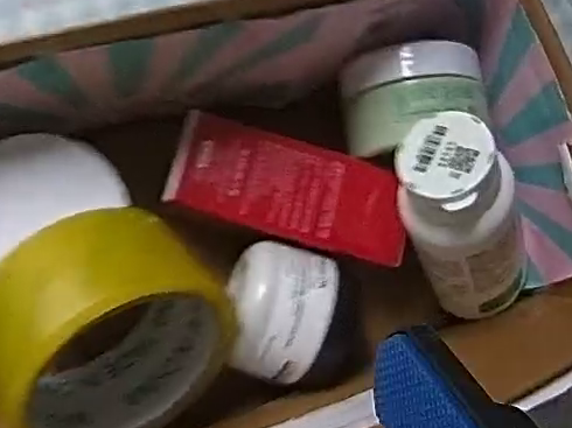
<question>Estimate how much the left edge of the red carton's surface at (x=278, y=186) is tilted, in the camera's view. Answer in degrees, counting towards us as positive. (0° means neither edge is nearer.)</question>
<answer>10</answer>
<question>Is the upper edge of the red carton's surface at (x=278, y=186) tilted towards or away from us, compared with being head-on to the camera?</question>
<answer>Away</answer>
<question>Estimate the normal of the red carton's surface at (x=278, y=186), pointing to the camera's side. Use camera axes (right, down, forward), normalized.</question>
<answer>x=0.19, y=-0.12, z=-0.97</answer>
